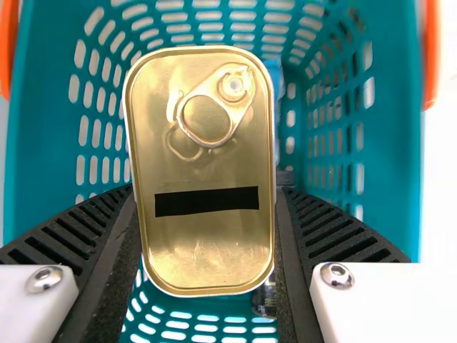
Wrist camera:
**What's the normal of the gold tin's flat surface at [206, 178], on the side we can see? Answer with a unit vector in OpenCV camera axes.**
[0.03, 0.13, -0.99]

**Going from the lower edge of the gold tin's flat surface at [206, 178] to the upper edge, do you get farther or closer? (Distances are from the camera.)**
Closer.

